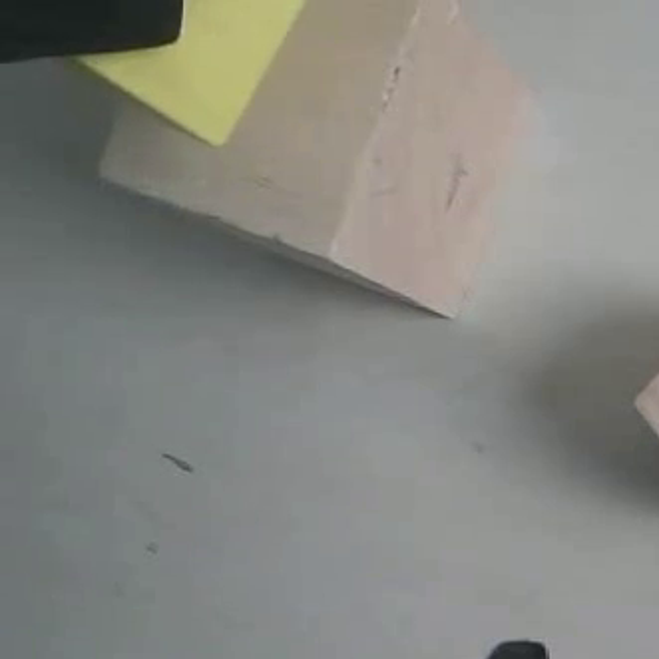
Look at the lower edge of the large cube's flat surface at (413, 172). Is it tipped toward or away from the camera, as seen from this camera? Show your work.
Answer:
Normal (right, down, forward): x=0.79, y=0.30, z=-0.54
Result: Away.
